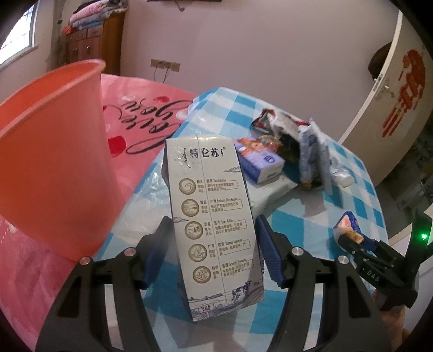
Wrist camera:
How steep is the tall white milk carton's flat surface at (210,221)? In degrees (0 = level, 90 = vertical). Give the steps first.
Normal (right, down, forward): x=0.26, y=-0.38, z=-0.89
Up: x=0.24, y=-0.61, z=-0.76
Result: 15°
